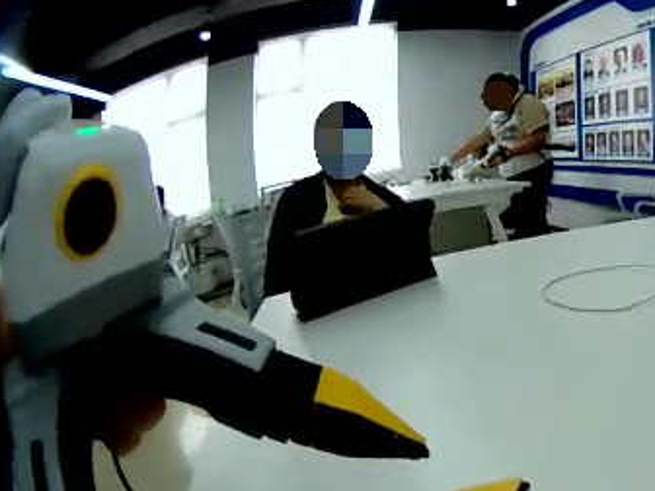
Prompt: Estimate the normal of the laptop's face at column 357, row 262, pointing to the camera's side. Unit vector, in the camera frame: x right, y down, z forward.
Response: x=0.30, y=0.30, z=-0.91

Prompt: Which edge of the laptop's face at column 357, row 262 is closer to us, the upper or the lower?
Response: the upper edge

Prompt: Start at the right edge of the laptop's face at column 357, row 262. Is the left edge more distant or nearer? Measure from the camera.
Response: nearer

